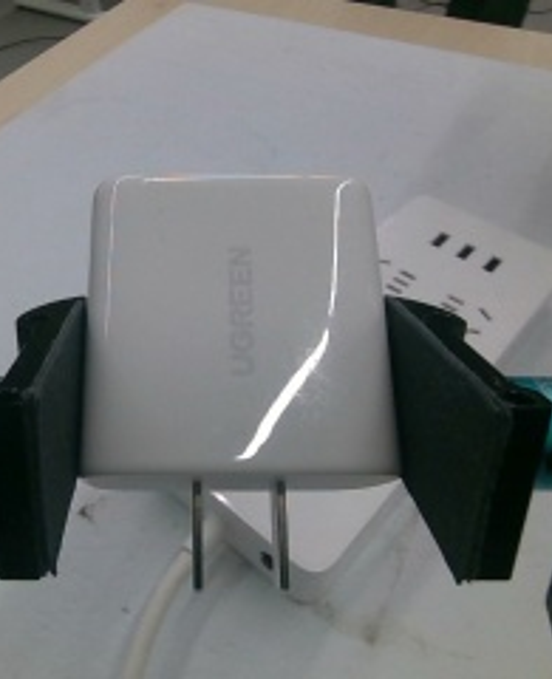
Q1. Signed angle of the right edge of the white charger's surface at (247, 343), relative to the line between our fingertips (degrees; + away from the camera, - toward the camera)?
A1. -4

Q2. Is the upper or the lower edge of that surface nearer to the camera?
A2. lower

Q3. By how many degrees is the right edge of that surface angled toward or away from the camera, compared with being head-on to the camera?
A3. away by 2°

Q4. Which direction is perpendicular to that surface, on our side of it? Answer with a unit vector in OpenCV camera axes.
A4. (0.08, -0.26, -0.96)

